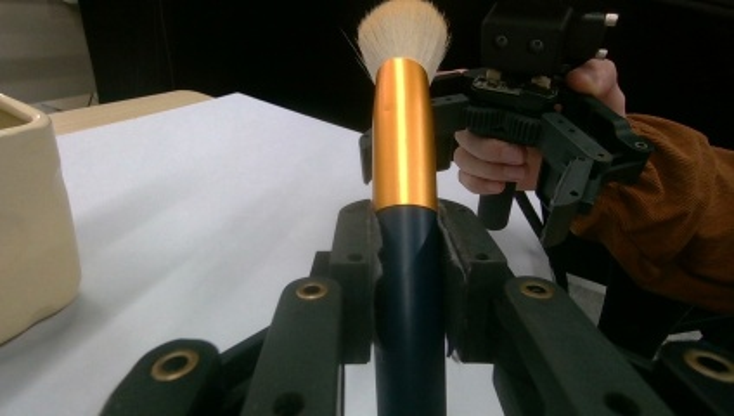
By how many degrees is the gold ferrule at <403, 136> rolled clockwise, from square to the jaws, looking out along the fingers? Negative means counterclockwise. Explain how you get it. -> Ends: upper <403, 57>; lower <402, 209>
Axis, lower to upper (right, down, forward): x=0.04, y=-0.92, z=0.40
Fingers: x=0.00, y=-0.30, z=0.95
Result: 3
